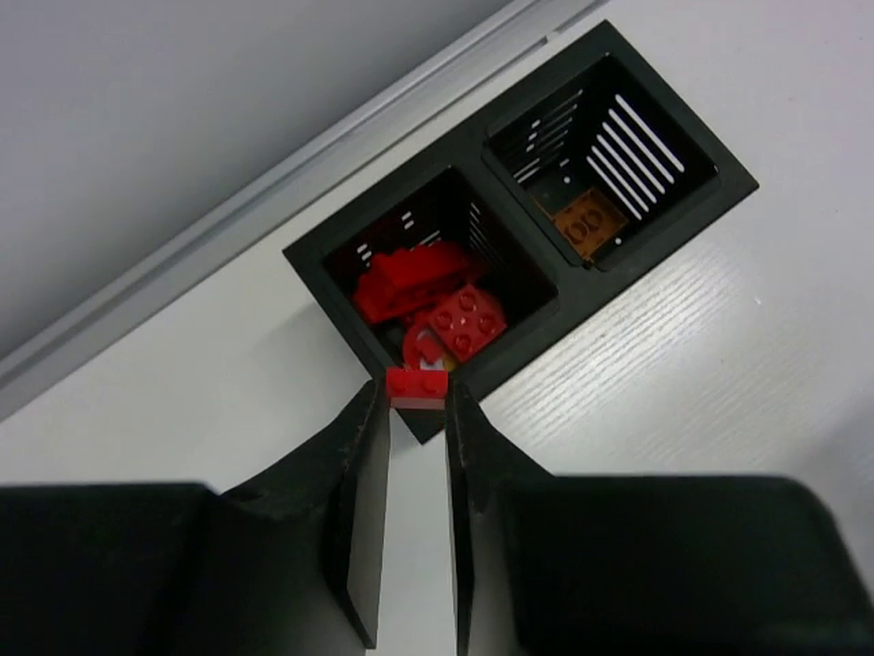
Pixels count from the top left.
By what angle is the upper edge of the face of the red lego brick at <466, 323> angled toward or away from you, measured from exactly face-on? away from me by 4 degrees
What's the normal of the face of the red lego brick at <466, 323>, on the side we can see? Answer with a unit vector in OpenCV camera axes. x=-0.04, y=-0.07, z=-1.00
